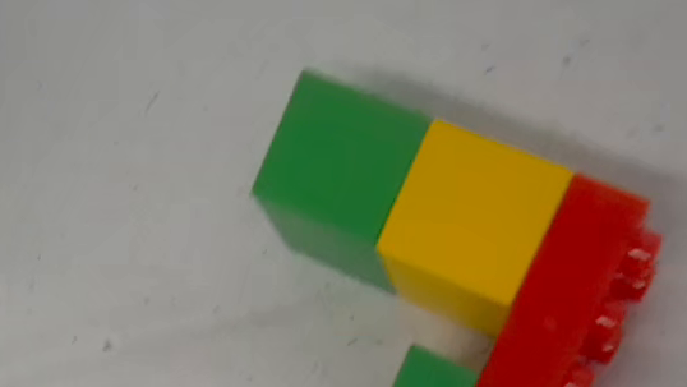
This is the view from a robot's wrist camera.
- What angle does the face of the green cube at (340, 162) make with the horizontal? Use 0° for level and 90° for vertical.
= 1°
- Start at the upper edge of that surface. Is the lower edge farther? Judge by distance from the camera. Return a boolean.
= false
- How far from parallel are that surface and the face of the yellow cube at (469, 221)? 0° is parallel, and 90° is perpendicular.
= 1°
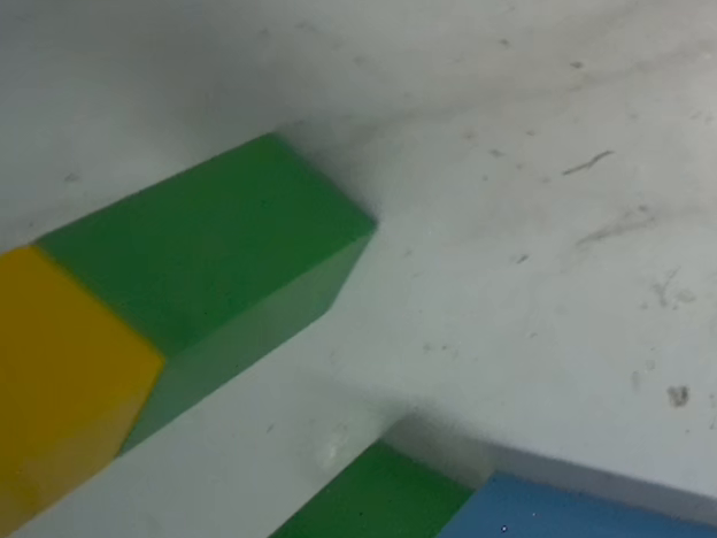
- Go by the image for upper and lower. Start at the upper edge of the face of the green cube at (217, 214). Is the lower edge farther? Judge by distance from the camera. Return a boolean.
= false
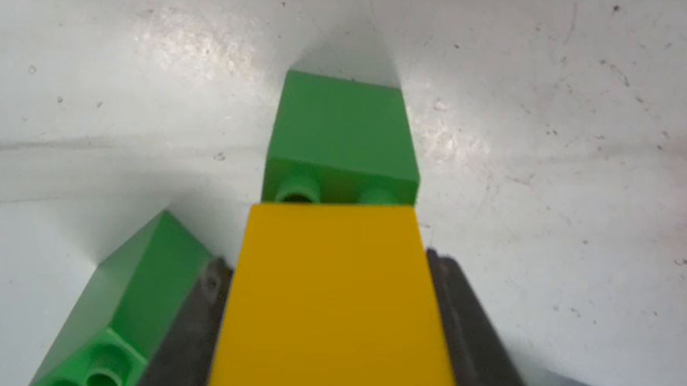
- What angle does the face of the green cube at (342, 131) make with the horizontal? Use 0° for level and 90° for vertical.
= 82°
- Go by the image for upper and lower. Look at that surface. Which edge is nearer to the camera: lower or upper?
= lower
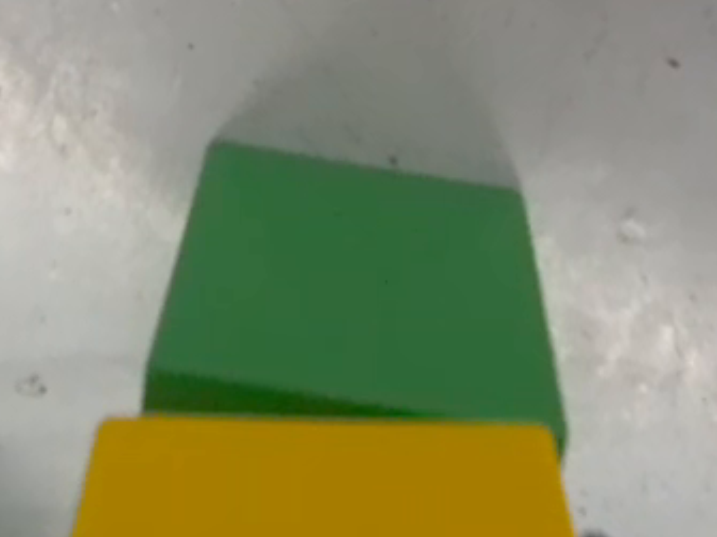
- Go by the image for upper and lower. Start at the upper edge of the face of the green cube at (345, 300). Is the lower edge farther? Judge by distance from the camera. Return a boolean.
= false
